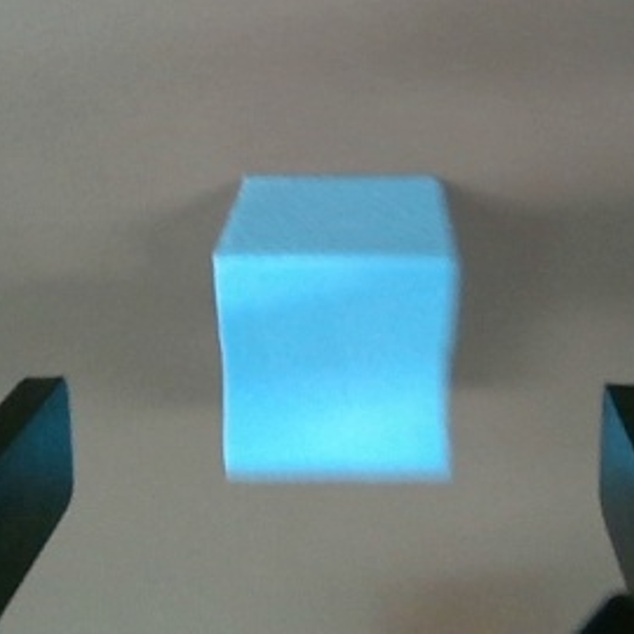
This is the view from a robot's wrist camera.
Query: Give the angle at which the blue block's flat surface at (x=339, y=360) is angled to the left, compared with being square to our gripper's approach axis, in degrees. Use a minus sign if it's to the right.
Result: -2
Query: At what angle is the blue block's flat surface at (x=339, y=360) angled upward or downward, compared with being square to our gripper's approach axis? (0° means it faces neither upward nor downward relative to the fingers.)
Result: Downward by 5 deg.
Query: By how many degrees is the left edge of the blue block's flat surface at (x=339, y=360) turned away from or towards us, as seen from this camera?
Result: Away from us by 1 deg.
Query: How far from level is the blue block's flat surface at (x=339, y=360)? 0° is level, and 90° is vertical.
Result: 1 deg.
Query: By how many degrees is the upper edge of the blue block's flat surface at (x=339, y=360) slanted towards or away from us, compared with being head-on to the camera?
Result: Towards us by 29 deg.
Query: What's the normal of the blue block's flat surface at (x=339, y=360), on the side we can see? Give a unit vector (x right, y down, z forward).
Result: [-0.04, 0.45, -0.89]
